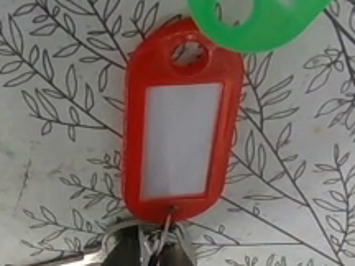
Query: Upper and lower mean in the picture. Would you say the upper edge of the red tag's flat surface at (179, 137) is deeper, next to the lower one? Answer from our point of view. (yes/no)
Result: no
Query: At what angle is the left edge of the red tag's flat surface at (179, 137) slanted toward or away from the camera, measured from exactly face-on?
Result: toward the camera by 9 deg
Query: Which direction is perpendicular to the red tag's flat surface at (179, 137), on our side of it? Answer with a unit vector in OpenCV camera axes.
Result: (0.12, 0.65, -0.75)
